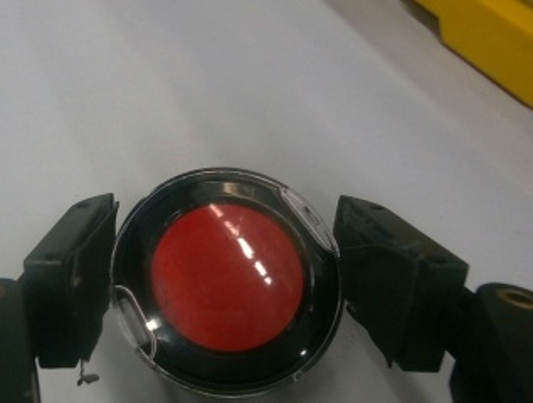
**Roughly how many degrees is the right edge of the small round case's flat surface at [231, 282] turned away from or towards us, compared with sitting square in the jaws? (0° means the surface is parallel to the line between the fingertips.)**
Towards by 3°.

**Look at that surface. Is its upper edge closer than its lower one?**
No.

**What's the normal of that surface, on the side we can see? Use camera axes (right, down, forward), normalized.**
[0.14, -0.48, -0.87]

